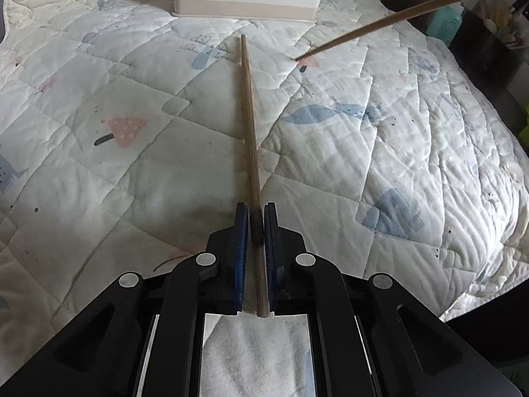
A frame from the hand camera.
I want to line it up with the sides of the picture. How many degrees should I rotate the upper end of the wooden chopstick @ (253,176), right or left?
Turn it 4° right.

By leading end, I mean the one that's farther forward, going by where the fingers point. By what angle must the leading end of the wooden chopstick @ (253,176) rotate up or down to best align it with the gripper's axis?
Turn it 37° down.

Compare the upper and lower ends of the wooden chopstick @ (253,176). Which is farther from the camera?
The upper end.

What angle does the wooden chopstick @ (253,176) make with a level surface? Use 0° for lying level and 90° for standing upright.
1°.

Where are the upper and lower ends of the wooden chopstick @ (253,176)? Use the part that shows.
(243,34) and (264,317)

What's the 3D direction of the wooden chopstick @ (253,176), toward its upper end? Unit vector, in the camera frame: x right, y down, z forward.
x=-0.09, y=-0.90, z=0.43

